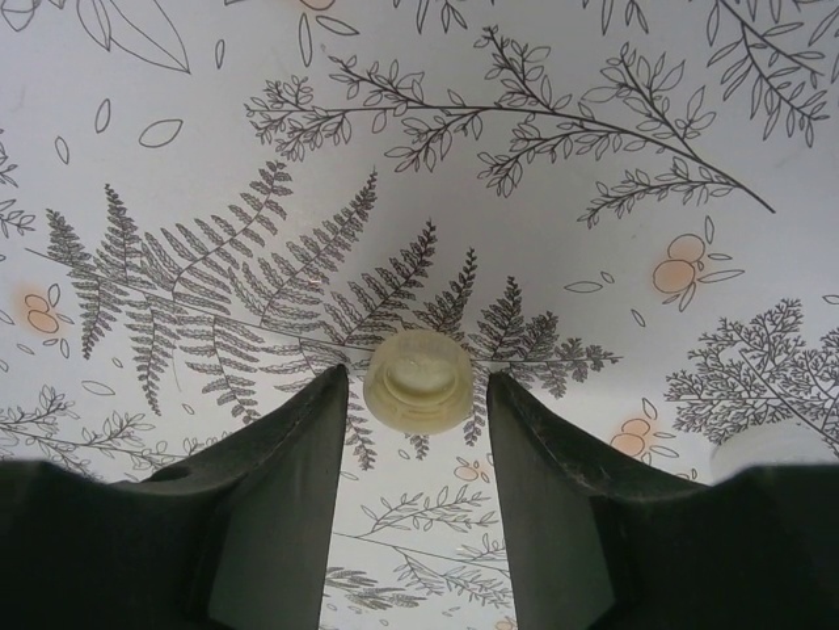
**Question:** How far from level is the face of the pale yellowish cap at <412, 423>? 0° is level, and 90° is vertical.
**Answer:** 8 deg

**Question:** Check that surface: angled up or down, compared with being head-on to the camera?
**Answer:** Down

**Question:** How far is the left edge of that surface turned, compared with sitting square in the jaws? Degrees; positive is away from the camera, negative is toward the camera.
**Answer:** 0

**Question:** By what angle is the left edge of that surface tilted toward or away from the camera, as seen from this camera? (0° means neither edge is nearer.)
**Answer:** 1 deg away

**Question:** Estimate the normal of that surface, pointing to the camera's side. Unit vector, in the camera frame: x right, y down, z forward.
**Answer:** (0.00, 0.44, -0.90)

